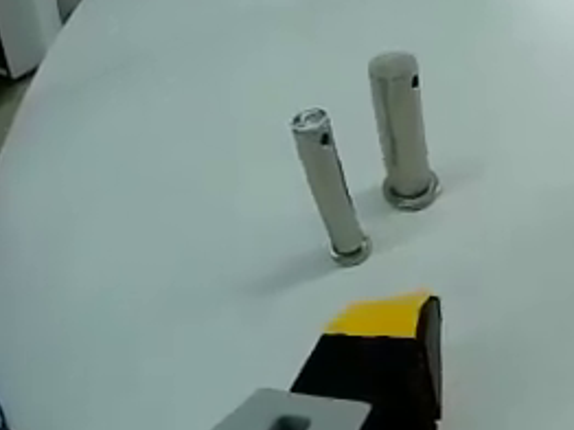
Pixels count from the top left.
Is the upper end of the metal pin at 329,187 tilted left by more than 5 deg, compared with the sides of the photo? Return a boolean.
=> True
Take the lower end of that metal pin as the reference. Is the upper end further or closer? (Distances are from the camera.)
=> Closer.
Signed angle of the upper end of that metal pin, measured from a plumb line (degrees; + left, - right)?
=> 1
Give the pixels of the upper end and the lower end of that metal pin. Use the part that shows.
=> 305,110 and 358,263
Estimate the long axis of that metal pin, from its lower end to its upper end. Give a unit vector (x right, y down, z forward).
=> x=-0.32, y=-0.67, z=-0.67
